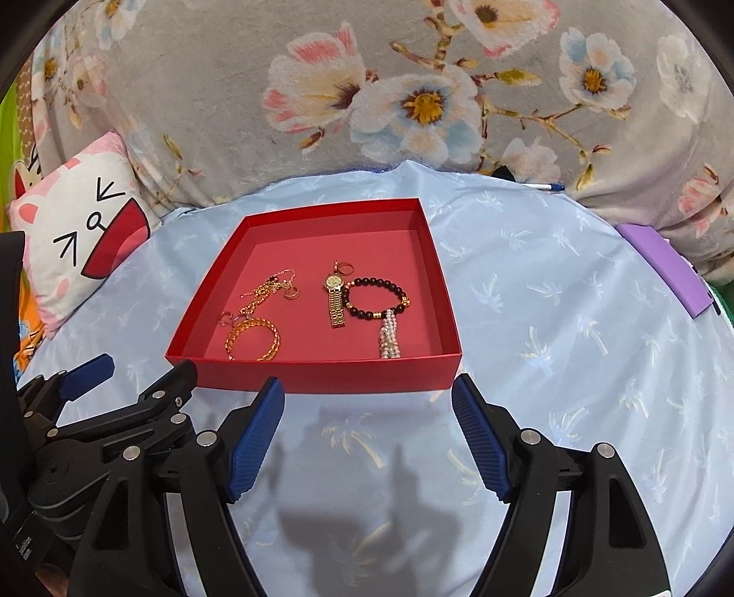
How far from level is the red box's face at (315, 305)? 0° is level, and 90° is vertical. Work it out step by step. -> Normal (right, down, forward): (-0.08, -0.70, -0.71)
Up: (-0.08, -0.71, -0.70)
Result: 1°.
